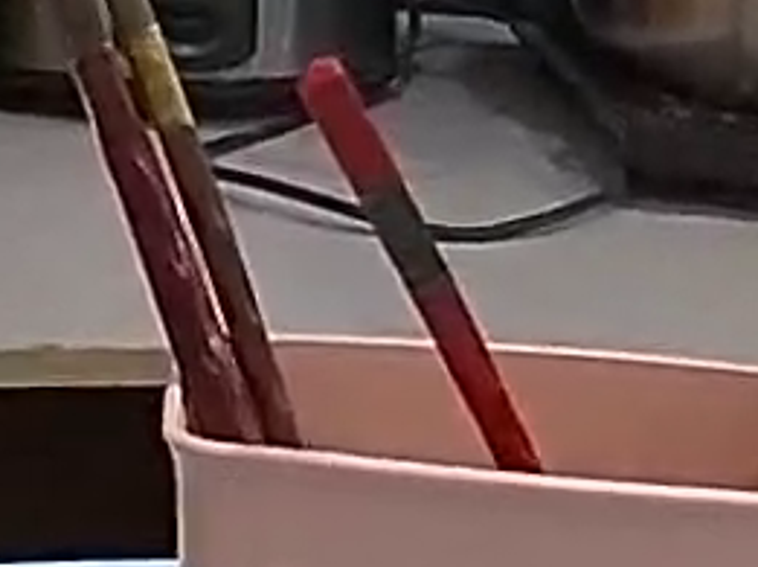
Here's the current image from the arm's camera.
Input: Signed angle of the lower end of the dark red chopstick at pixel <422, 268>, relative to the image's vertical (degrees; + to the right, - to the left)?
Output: 27
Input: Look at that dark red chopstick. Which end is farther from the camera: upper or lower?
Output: the lower end
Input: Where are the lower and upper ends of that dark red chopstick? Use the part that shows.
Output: <525, 478> and <310, 63>
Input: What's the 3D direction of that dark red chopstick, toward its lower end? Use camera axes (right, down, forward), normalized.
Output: (0.38, 0.74, 0.55)
